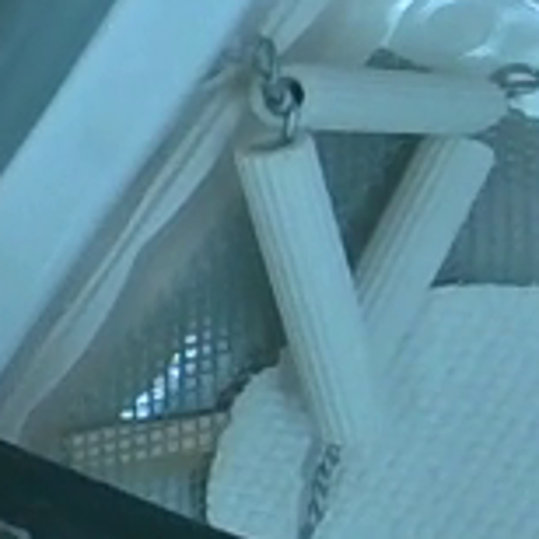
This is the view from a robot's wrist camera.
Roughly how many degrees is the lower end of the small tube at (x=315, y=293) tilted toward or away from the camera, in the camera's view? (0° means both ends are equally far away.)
32° away from the camera

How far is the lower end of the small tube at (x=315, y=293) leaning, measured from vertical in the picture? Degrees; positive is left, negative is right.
-16

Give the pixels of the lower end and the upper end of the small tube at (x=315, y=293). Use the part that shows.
(x=359, y=449) and (x=272, y=143)

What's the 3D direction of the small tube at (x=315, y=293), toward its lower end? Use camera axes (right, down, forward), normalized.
x=0.18, y=0.83, z=0.52

